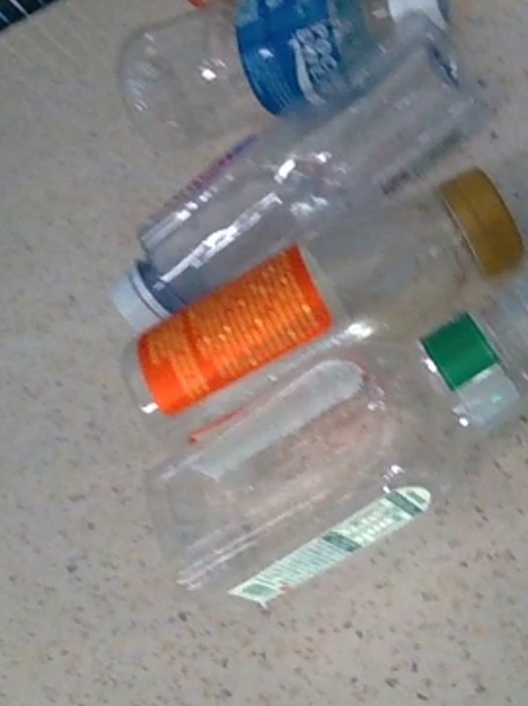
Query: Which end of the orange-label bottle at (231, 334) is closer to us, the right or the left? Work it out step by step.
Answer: Ends: right (320, 281); left (141, 388)
Axis, left to right (right, down, forward): x=0.85, y=-0.50, z=-0.19
Result: right
